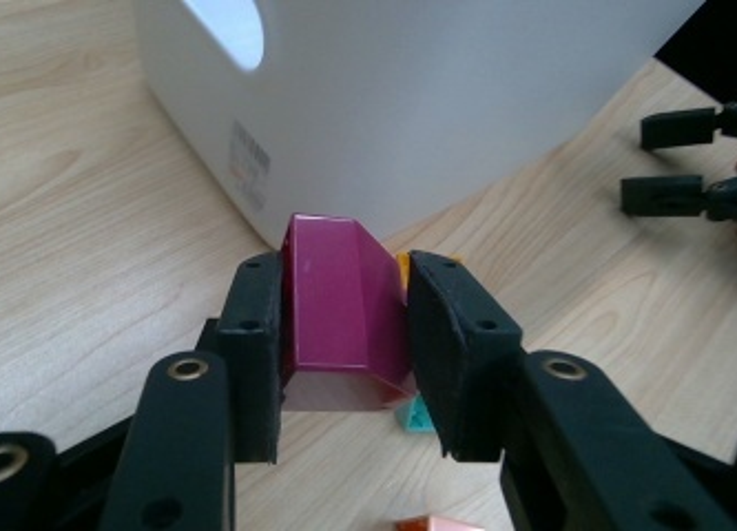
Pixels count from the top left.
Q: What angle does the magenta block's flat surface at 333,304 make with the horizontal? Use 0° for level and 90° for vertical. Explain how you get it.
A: Normal (right, down, forward): [0.23, -0.53, -0.81]
Up: [0.32, -0.51, -0.80]
Result: 5 degrees
